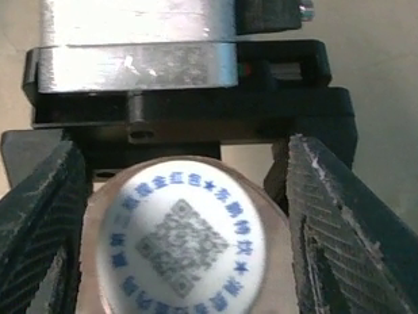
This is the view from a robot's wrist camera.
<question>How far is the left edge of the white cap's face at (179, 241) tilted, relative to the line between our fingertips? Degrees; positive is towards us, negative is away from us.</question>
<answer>0</answer>
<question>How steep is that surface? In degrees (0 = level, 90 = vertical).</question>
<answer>18°.</answer>
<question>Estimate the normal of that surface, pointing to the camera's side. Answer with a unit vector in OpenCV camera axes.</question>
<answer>[0.04, -0.11, -0.99]</answer>
